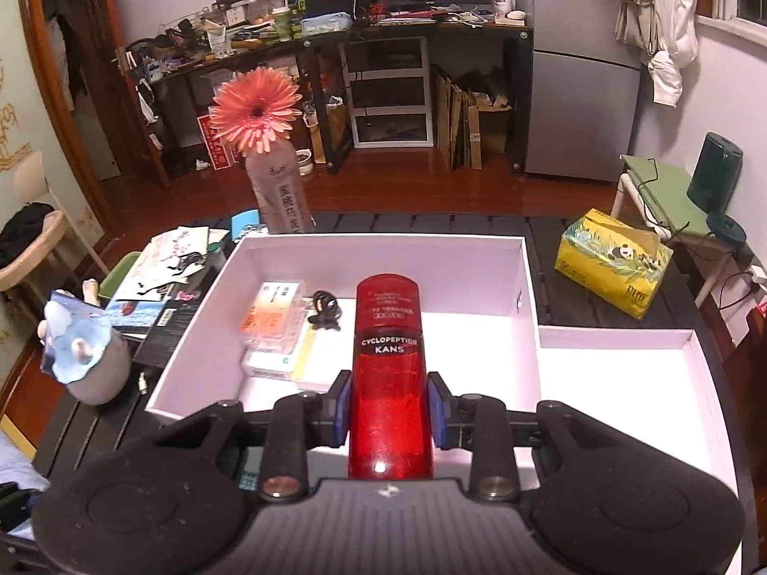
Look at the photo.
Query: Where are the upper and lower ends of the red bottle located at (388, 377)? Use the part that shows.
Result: (384, 274) and (393, 479)
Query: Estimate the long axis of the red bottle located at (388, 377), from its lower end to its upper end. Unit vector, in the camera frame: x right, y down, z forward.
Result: [-0.03, -0.77, 0.64]
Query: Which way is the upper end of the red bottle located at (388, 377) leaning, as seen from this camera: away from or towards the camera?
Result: away from the camera
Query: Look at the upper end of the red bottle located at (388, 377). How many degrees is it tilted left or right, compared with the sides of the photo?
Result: 2 degrees left
